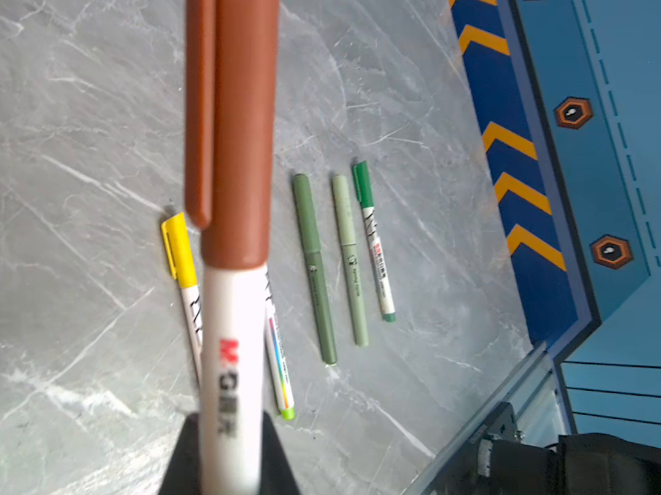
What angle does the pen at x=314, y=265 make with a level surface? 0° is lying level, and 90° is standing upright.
1°

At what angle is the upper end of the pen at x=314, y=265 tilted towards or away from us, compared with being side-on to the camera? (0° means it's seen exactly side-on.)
4° towards us

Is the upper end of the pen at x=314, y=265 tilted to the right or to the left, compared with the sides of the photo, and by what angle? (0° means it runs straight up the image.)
9° to the left

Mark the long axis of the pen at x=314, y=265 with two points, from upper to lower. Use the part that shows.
x=299, y=173 and x=330, y=364

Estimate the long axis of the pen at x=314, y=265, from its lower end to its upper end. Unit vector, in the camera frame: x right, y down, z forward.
[-0.16, -0.99, -0.04]

